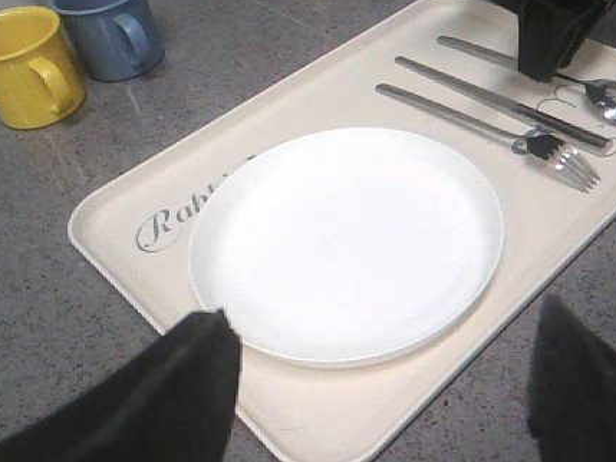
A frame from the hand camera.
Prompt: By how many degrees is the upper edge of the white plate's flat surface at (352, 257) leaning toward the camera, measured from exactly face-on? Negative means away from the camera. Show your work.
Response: Normal (right, down, forward): (-0.17, -0.68, -0.72)
Result: -41

